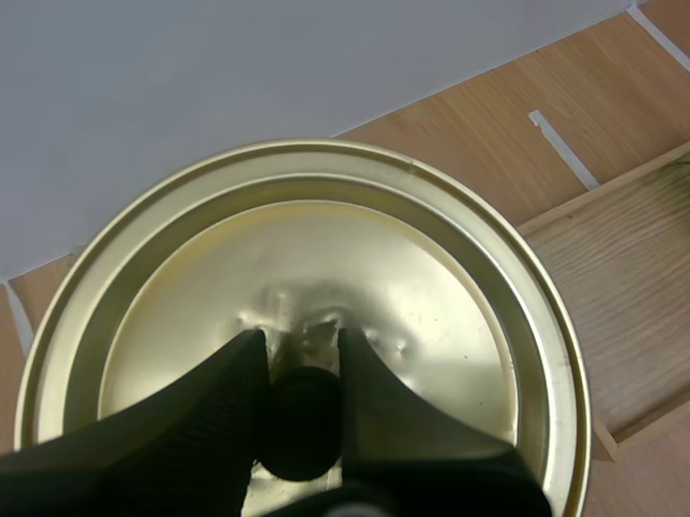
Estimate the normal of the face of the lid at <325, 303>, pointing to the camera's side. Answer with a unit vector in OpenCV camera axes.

(0.00, -0.17, -0.99)

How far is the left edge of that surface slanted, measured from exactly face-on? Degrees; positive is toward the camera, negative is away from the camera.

-3

